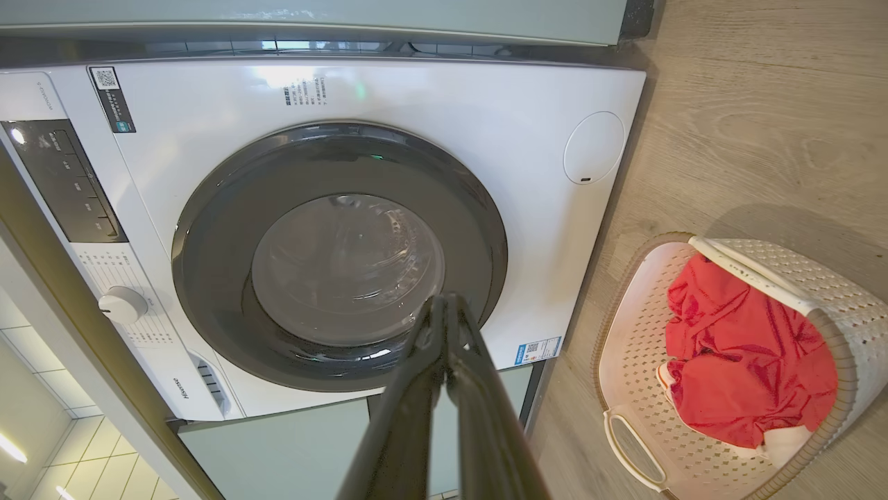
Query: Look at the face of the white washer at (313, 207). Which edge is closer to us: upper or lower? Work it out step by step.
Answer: Normal (right, down, forward): (0.25, 0.50, -0.83)
Result: Upper
